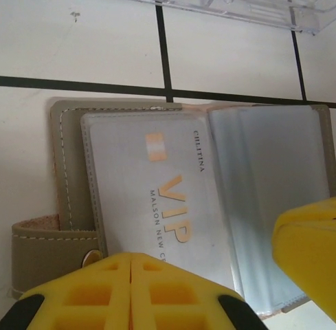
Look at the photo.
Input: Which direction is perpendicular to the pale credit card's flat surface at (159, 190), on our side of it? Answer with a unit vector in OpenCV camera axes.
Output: [0.51, -0.17, -0.84]
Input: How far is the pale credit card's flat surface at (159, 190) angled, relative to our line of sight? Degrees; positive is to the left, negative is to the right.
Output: -29
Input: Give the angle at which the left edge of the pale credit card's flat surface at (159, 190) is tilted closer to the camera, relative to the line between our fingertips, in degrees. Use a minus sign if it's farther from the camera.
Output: 23
